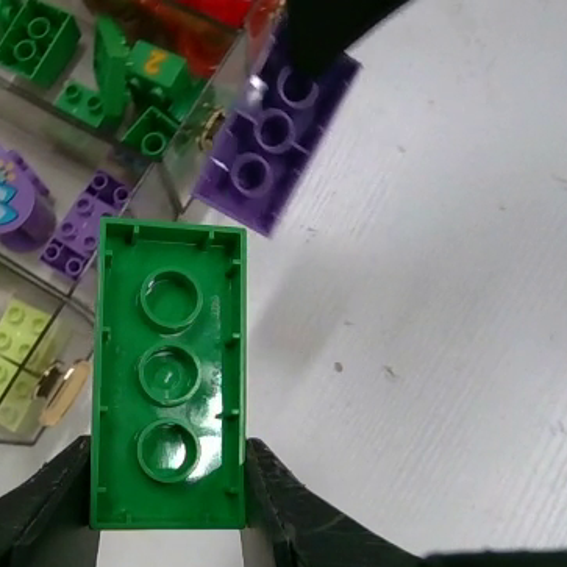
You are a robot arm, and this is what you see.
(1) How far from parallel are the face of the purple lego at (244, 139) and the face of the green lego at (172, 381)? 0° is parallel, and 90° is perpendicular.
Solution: 25 degrees
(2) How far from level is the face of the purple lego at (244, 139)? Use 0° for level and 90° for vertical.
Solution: 25 degrees
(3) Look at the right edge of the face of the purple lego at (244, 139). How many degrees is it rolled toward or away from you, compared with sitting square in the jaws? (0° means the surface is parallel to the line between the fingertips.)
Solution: 3 degrees away
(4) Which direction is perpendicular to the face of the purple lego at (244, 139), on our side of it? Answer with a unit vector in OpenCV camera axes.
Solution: (0.19, 0.09, -0.98)
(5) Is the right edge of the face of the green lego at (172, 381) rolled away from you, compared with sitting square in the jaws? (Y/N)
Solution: Y
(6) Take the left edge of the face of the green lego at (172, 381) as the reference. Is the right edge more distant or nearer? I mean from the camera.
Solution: more distant
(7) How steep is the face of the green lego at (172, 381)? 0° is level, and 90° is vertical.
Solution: 20 degrees
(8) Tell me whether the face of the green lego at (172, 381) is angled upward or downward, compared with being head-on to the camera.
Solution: up
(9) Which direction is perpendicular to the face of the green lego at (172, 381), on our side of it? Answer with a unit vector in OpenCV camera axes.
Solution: (0.33, -0.31, -0.89)
